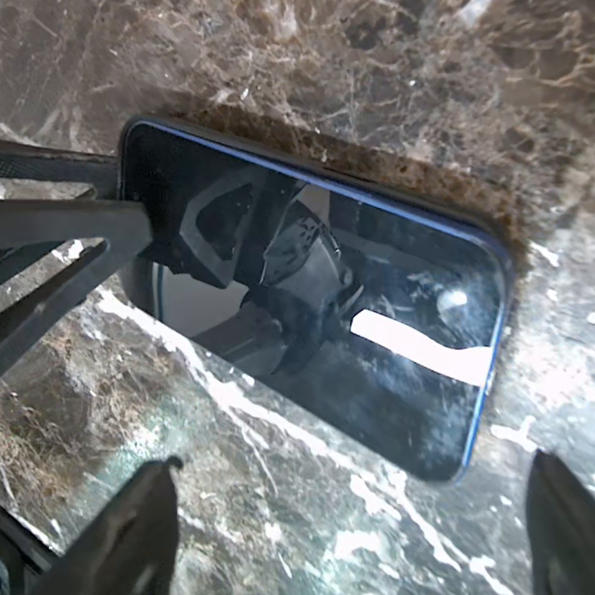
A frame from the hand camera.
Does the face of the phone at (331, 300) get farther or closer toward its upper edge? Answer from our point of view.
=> closer
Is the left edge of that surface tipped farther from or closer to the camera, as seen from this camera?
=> farther from the camera
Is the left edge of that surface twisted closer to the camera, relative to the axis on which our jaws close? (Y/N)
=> N
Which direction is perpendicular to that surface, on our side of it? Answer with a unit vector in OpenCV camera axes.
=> [-0.57, 0.37, -0.73]
